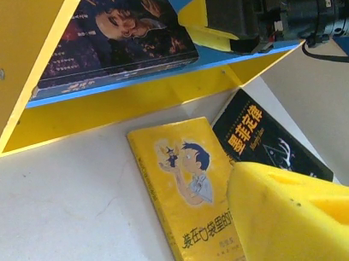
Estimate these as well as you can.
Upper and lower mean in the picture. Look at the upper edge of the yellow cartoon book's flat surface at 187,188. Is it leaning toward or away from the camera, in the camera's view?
Away
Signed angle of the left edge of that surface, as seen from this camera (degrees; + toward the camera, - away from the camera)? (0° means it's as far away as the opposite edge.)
35
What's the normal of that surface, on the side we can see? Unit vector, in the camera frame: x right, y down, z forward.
(0.52, -0.40, -0.75)
